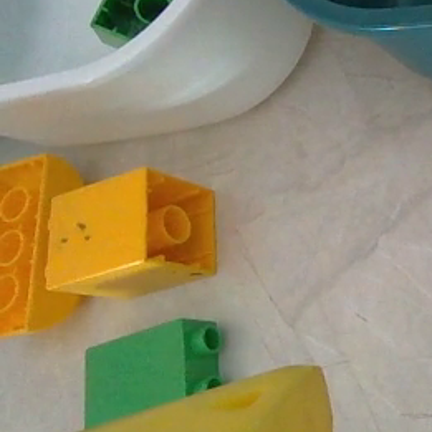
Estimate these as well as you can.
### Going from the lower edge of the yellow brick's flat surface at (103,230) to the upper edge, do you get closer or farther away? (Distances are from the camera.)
Farther away.

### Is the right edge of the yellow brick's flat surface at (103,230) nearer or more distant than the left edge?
Nearer.

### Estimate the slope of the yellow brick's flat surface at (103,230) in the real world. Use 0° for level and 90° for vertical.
1 degree.

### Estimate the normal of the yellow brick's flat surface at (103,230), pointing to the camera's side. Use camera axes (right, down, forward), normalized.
[-0.64, -0.22, -0.73]

